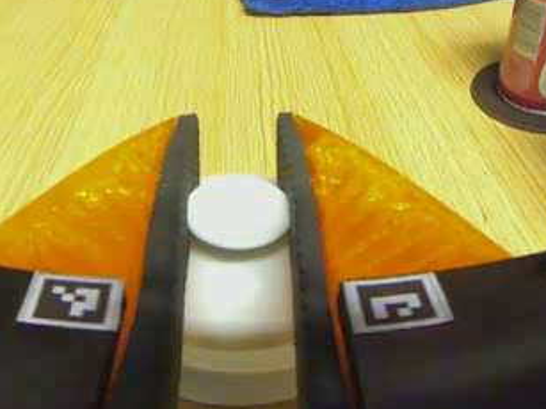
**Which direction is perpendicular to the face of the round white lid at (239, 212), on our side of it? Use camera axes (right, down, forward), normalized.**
(0.05, -0.59, -0.81)

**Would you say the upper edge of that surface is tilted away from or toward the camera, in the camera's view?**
away from the camera

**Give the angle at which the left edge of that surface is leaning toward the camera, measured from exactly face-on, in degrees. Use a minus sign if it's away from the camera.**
1

